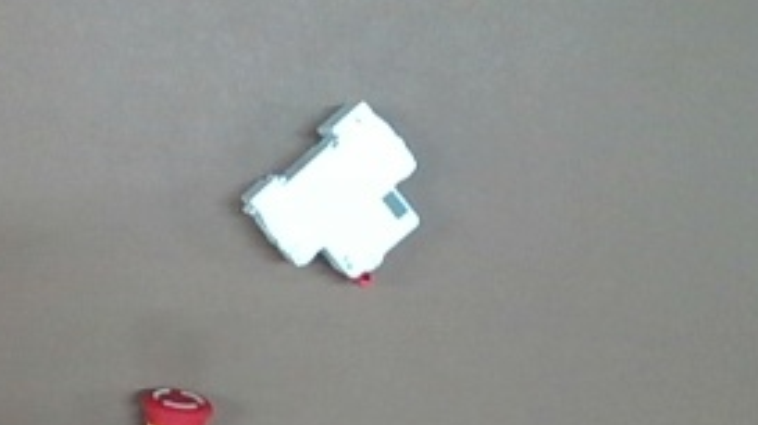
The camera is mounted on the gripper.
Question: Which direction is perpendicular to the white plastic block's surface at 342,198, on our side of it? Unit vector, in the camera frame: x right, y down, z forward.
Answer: (0.21, 0.07, -0.97)

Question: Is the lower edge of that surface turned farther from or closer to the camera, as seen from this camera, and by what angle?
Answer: Farther from the camera by 3 degrees.

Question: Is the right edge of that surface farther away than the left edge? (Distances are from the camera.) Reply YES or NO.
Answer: YES

